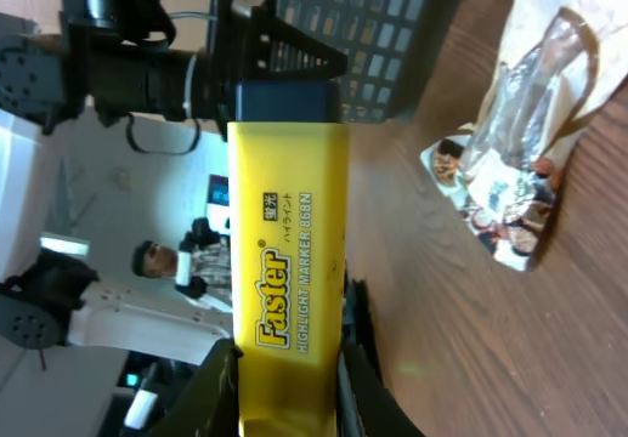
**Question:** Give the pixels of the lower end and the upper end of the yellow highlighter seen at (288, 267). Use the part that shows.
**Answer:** (288, 436) and (287, 113)

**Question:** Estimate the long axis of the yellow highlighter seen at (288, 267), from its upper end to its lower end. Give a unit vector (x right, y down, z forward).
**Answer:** x=-0.01, y=0.99, z=0.15

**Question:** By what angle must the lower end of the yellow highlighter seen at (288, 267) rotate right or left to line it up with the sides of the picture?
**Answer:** 0 deg

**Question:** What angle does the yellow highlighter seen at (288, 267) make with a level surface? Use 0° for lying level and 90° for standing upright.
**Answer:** 12 deg

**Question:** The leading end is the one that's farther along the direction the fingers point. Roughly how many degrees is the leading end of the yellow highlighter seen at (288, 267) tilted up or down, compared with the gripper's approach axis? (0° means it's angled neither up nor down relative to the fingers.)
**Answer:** 74 deg up

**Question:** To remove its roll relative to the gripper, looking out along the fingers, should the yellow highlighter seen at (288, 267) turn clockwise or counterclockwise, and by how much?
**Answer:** 0 deg

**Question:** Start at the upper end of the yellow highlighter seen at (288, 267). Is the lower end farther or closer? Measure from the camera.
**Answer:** farther

